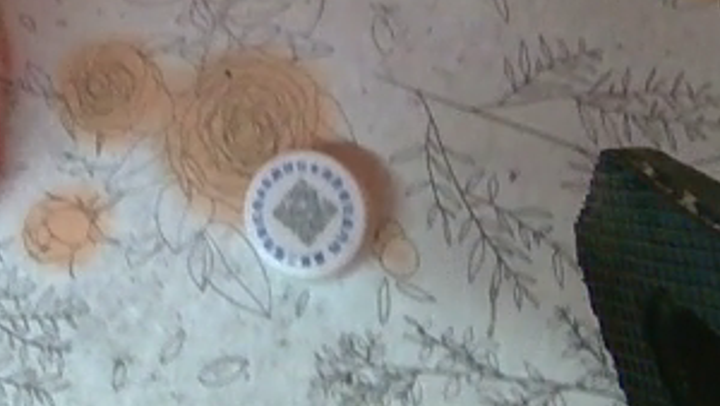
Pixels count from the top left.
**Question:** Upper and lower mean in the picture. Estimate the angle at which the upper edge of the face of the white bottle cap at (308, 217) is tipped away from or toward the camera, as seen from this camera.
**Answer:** 8 deg away

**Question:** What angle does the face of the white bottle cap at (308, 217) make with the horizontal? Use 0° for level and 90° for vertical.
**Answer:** 0 deg

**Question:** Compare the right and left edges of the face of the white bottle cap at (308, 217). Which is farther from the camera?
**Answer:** left

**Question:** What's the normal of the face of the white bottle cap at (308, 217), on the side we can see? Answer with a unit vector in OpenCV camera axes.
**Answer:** (-0.11, -0.15, -0.98)

